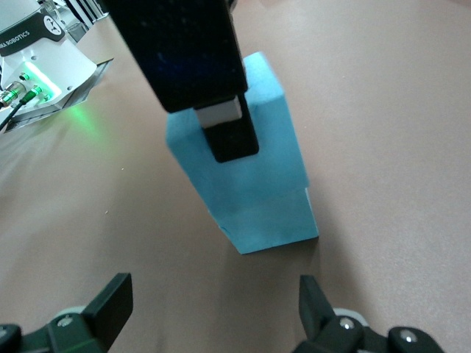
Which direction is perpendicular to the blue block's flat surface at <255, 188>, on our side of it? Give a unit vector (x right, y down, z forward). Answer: [0.07, 0.73, -0.68]
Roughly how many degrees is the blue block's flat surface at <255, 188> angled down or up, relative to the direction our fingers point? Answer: Down by 41 degrees.
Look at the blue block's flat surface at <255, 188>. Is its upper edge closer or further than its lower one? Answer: Closer.
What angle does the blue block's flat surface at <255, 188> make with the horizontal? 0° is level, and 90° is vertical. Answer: 89 degrees.
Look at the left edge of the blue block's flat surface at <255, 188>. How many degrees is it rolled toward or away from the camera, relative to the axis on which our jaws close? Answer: Toward by 4 degrees.
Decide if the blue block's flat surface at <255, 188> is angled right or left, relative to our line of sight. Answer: Right.
